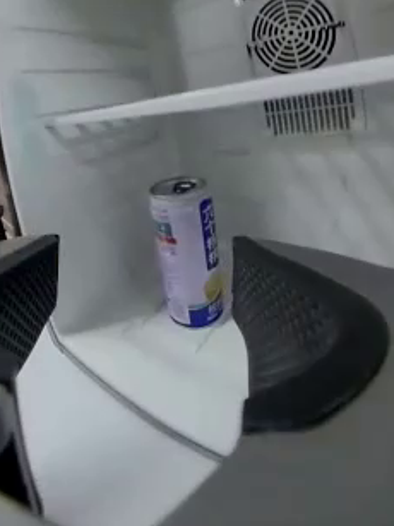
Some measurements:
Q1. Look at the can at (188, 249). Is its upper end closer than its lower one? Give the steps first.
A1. Ends: upper (176, 177); lower (201, 327)
Axis, lower to upper (right, down, forward): (-0.13, -0.82, -0.56)
Result: yes

